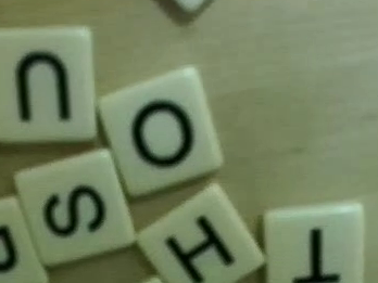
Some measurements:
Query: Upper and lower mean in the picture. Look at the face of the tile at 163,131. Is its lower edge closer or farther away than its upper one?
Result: farther away
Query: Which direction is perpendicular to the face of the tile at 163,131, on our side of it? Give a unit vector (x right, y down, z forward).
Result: x=0.05, y=0.17, z=-0.98
